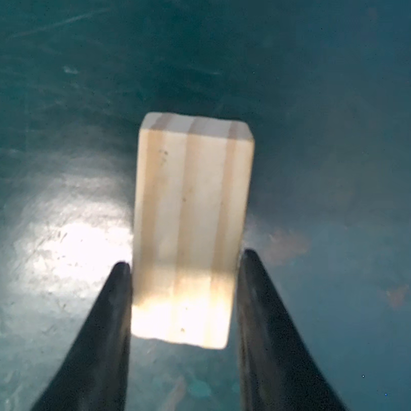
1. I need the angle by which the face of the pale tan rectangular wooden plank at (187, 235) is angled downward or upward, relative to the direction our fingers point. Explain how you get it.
Normal (right, down, forward): x=0.03, y=0.47, z=-0.88
Fingers: x=-0.09, y=-0.71, z=0.70
Result: Up by 17 degrees.
